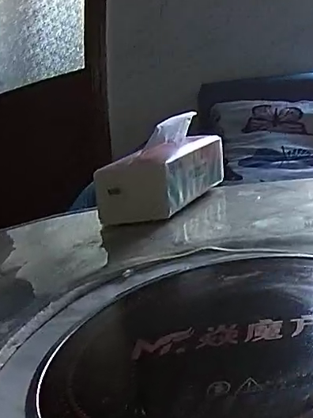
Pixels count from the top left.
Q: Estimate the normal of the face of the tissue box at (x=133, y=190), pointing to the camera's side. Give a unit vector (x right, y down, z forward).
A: x=-0.48, y=0.20, z=-0.85
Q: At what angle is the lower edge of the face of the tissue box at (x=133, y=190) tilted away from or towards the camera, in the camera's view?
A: away by 12°
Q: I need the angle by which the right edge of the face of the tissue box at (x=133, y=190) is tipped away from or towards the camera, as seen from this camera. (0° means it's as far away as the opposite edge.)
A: towards by 32°
